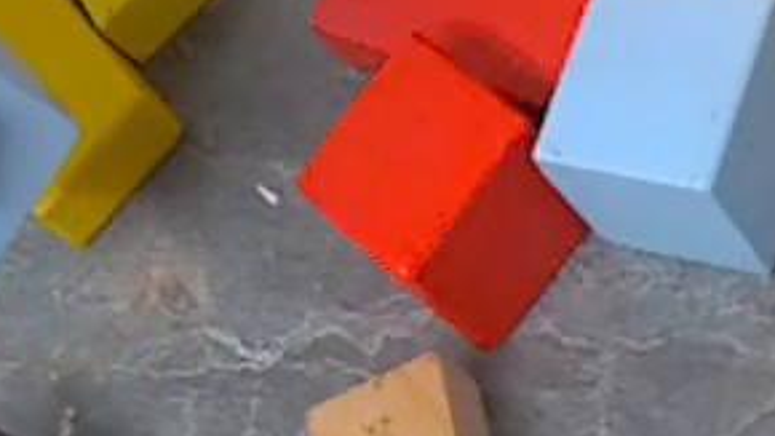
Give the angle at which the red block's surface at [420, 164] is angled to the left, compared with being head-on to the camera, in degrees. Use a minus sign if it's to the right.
33
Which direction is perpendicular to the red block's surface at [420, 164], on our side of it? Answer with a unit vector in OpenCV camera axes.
x=-0.51, y=-0.41, z=-0.76
